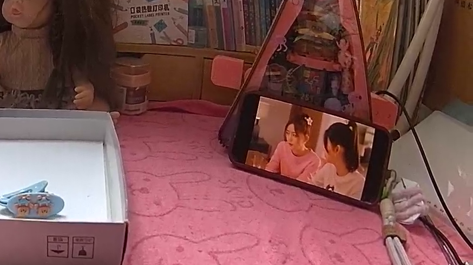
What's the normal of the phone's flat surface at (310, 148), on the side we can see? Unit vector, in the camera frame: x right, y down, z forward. [-0.14, -0.19, -0.97]
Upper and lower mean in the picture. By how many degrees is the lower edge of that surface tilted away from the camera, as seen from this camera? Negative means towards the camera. -9
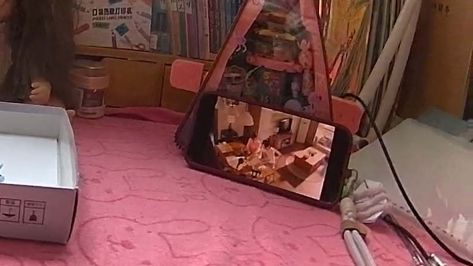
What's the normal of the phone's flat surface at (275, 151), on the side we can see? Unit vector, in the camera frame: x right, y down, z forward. [-0.06, -0.26, -0.96]
